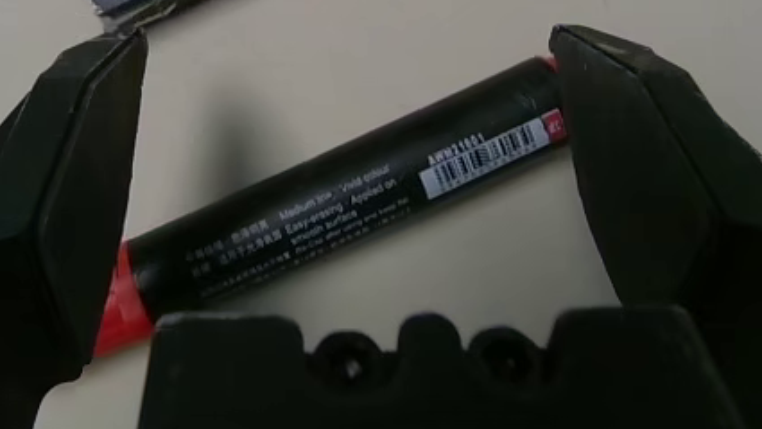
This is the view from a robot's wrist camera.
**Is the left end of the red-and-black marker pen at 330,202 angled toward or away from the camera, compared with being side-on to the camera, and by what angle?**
2 degrees toward.

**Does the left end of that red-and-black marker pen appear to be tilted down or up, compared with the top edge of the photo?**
Down.

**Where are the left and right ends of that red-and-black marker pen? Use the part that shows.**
81,313 and 567,95

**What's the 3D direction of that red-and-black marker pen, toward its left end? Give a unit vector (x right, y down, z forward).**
x=-0.91, y=0.41, z=-0.09

